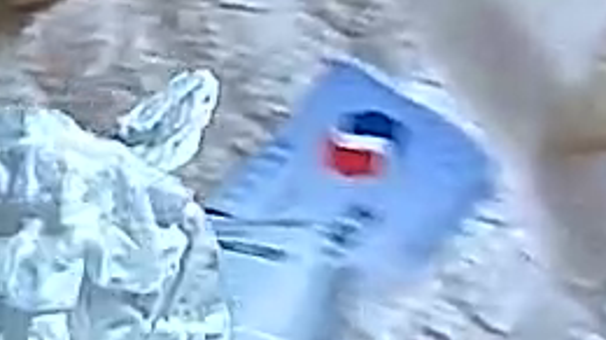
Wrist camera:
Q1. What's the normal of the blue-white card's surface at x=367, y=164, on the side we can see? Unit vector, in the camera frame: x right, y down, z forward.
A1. [-0.07, -0.60, -0.80]

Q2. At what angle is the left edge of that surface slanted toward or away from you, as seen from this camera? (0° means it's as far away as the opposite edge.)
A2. 2 deg away from me

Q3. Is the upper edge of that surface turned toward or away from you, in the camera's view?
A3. away from me

